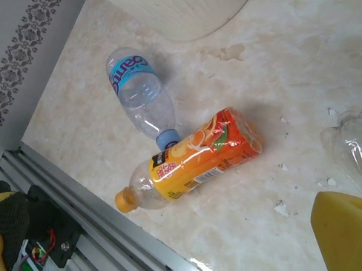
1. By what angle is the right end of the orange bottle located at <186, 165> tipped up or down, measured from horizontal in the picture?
up by 31 deg
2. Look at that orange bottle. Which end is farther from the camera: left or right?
left
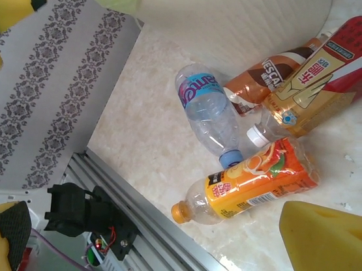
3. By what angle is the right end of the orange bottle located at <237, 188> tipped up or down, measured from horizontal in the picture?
up by 23 deg
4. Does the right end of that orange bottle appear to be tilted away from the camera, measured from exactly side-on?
nope
